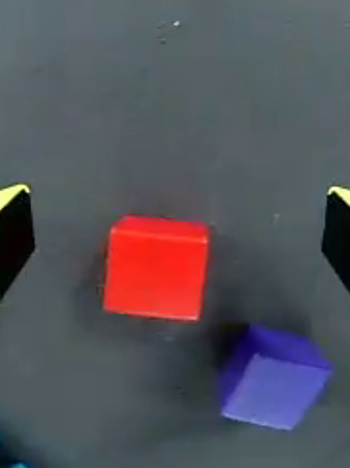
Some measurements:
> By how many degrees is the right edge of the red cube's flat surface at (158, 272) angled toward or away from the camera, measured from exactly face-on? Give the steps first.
Normal (right, down, forward): [-0.03, 0.19, -0.98]
Result: 4 deg toward
